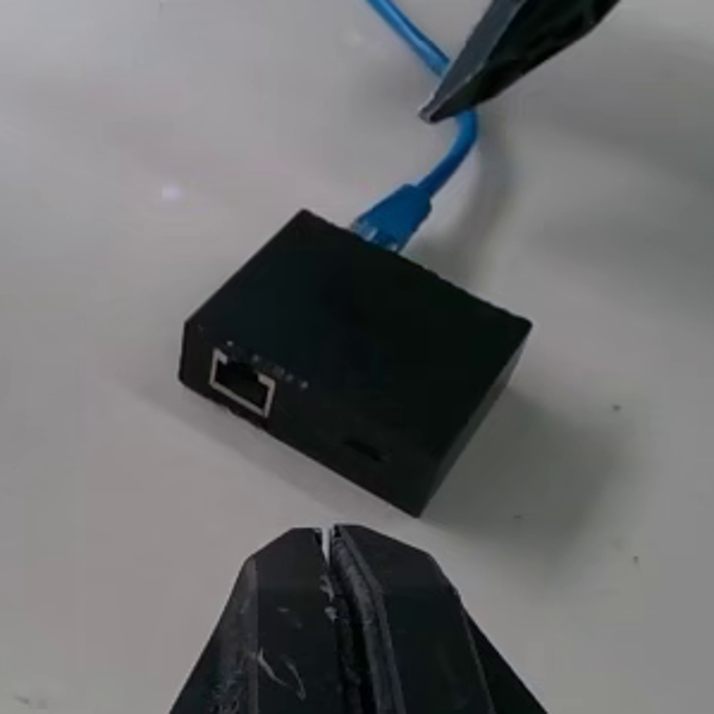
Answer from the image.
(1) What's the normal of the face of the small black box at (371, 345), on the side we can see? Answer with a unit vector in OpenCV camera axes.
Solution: [0.16, -0.65, -0.74]
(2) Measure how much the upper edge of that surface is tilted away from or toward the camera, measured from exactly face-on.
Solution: Away from the camera by 42 degrees
